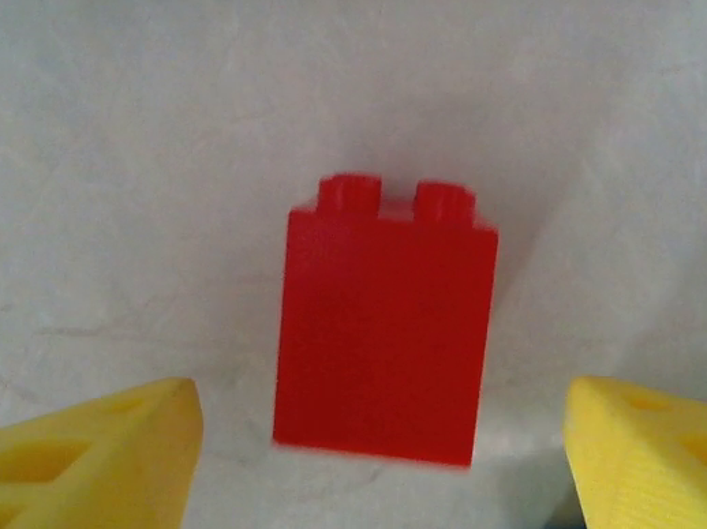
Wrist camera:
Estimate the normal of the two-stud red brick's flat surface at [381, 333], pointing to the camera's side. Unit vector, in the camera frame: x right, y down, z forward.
(-0.10, 0.22, -0.97)
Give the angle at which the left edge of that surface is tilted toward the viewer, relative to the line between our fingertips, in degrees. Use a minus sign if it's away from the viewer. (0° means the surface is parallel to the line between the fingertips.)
-3
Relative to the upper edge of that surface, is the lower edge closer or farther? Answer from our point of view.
Farther.
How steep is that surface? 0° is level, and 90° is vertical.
1°.
